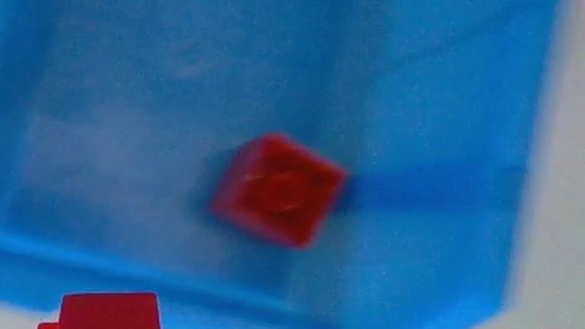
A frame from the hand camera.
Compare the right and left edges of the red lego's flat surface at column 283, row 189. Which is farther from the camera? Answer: the right edge
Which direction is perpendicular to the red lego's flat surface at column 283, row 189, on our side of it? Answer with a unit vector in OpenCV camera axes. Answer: (0.22, -0.11, -0.97)
